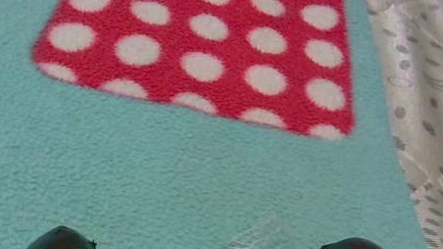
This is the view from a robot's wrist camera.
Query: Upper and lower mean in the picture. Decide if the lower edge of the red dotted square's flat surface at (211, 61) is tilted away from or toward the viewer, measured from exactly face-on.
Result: Toward
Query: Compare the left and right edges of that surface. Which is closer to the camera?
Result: Left
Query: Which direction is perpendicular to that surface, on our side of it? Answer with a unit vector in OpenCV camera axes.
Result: x=0.28, y=-0.70, z=-0.65
